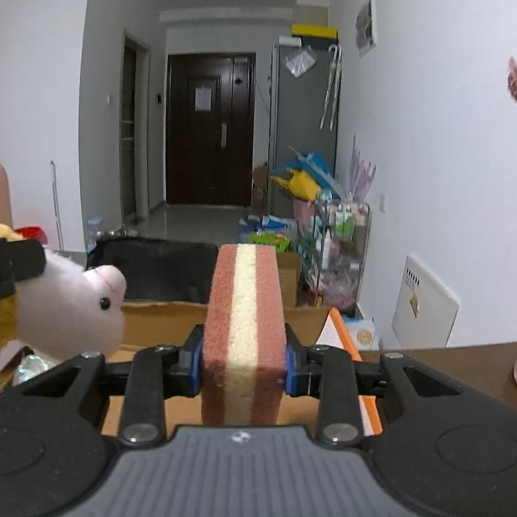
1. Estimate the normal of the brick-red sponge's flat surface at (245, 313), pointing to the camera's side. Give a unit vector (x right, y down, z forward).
(0.09, -0.87, -0.48)
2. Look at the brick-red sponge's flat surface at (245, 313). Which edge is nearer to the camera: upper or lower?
Lower.
